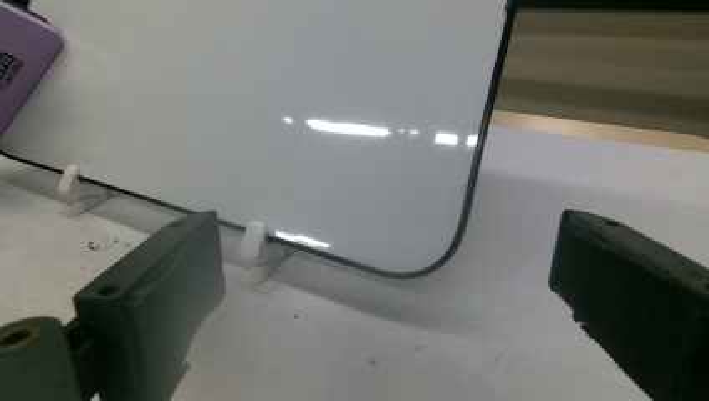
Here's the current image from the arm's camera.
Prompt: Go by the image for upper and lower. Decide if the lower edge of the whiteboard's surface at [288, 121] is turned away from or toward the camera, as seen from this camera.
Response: Toward

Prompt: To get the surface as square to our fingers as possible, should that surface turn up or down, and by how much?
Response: Turn it down by 26°

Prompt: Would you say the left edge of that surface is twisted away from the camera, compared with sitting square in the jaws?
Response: Yes

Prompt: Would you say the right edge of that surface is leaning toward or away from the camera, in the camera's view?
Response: Toward

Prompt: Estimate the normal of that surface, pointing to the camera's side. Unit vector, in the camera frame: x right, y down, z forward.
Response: (-0.33, -0.13, -0.93)

